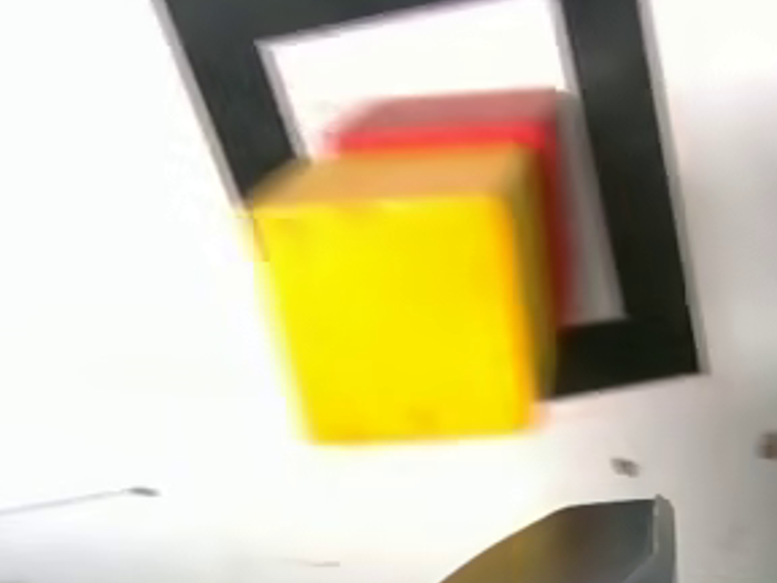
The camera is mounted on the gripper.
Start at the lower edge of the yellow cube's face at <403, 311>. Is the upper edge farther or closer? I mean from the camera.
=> Closer.
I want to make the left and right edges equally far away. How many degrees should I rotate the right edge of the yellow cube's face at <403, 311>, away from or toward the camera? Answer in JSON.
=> {"turn": "away", "degrees": 13}
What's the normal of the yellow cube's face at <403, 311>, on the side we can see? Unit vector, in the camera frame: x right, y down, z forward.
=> x=-0.22, y=0.28, z=-0.93
